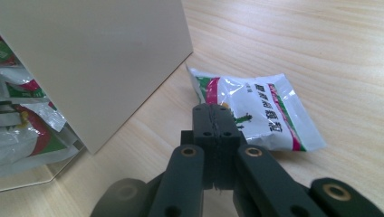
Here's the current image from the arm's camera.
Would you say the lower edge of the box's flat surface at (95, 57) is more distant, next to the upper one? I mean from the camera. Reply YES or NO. YES
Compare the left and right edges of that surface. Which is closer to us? the left edge
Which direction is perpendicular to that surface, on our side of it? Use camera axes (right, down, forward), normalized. x=0.77, y=0.42, z=-0.48
